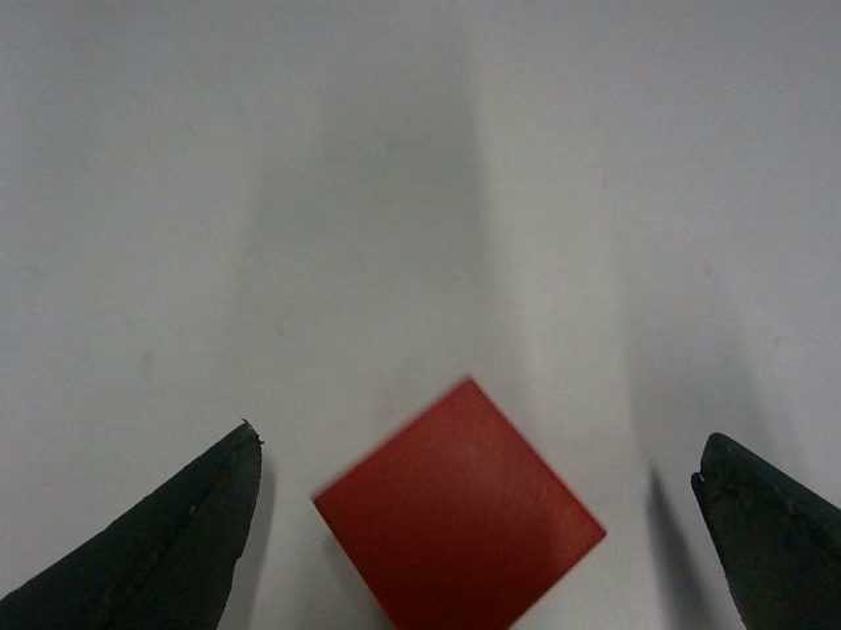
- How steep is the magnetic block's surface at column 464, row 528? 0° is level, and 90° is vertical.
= 3°
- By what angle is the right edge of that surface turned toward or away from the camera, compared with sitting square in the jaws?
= 1° toward
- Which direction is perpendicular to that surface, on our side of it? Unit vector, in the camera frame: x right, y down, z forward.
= [-0.05, -0.43, -0.90]
